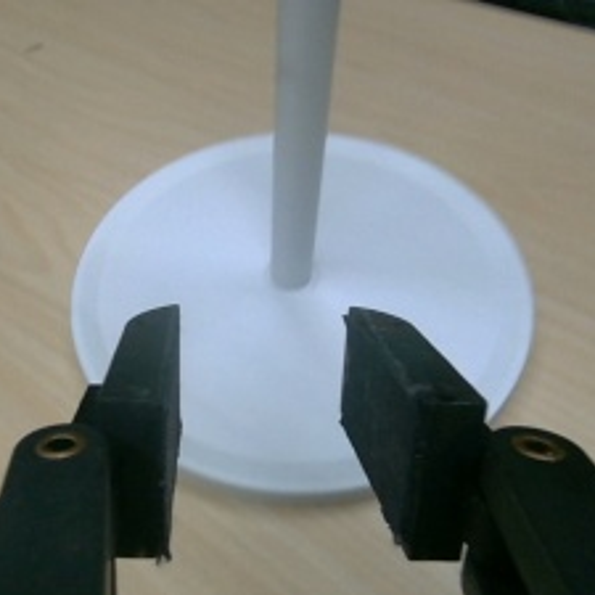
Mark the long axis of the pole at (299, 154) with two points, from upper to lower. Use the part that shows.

(308, 1) and (290, 289)

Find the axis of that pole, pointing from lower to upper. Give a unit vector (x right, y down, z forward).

x=0.05, y=-0.61, z=-0.79

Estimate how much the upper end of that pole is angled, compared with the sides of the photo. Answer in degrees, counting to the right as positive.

3

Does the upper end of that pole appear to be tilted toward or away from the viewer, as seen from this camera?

toward the viewer

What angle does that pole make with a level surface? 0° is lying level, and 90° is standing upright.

89°

